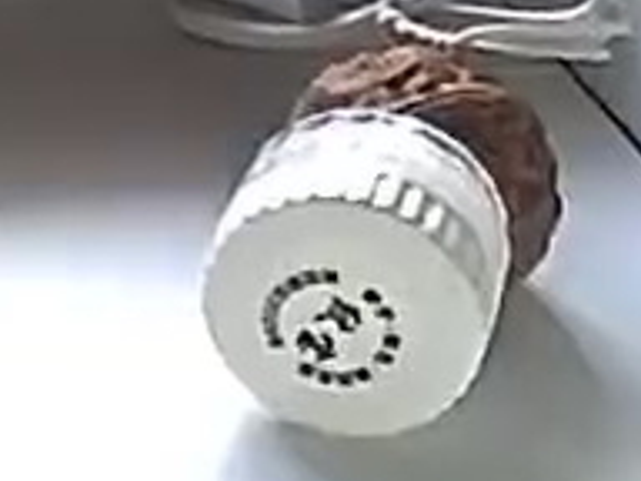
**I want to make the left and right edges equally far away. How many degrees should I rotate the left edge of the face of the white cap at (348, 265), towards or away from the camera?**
Turn it towards the camera by 10 degrees.

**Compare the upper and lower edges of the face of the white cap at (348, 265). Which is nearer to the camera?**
The upper edge.

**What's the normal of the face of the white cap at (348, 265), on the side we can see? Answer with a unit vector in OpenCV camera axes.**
x=-0.16, y=0.48, z=-0.86

